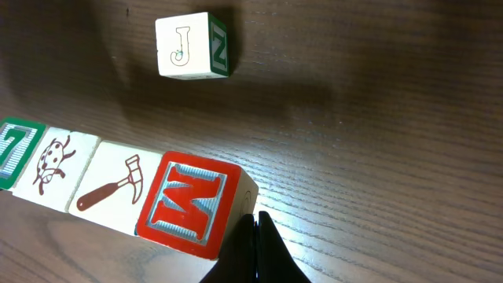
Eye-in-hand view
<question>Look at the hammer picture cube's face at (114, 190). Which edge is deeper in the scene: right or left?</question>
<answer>The left edge.</answer>
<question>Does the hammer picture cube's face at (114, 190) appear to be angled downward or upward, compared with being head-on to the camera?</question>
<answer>Upward.</answer>
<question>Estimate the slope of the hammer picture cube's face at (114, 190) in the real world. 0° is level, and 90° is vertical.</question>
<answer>30°.</answer>
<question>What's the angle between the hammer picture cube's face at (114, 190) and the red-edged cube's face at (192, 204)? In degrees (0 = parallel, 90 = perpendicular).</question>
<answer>2°.</answer>
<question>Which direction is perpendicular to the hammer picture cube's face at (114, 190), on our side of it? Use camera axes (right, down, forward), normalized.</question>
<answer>(-0.22, -0.36, -0.91)</answer>
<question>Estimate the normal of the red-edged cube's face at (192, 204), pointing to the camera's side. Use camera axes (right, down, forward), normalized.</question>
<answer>(-0.19, -0.37, -0.91)</answer>
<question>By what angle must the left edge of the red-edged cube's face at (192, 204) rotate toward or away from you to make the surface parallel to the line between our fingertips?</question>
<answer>Turn it toward me by 11°.</answer>
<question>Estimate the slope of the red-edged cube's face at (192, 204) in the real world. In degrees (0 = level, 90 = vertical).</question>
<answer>30°.</answer>
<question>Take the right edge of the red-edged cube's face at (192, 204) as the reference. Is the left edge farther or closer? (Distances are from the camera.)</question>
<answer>Farther.</answer>
